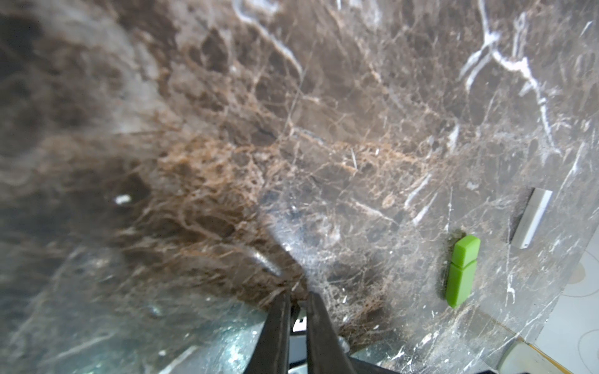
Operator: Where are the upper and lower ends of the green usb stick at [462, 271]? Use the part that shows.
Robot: [471, 235] and [453, 308]
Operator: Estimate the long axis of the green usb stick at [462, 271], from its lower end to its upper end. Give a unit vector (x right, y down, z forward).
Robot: [-0.07, -0.93, -0.35]
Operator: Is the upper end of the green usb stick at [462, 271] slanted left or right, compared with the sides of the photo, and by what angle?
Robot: right by 14 degrees
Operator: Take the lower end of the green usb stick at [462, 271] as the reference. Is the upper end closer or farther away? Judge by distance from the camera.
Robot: closer
